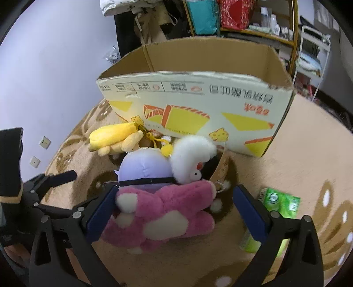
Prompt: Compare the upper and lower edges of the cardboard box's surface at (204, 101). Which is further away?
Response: lower

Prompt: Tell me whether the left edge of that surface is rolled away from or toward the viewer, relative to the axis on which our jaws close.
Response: away

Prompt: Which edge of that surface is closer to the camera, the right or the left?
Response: right

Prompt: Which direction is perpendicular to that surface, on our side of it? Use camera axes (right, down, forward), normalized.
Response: x=-0.37, y=0.82, z=-0.43

